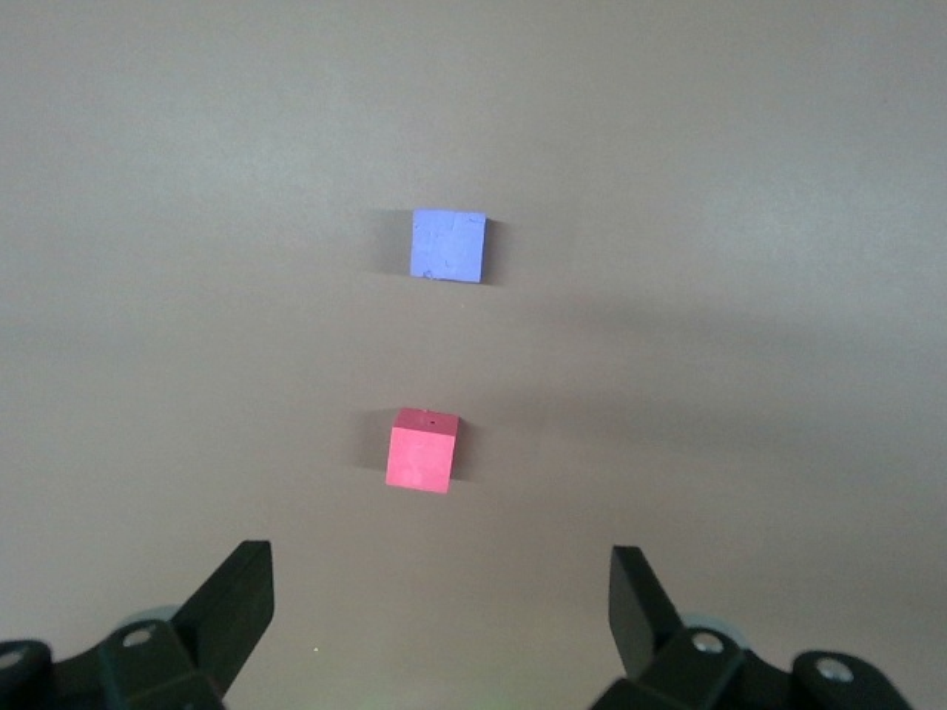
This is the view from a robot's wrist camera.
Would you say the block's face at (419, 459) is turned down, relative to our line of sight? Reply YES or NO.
YES

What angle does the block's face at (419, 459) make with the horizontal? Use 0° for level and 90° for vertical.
1°

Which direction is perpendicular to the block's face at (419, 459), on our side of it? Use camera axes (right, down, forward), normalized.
(-0.02, 0.20, -0.98)

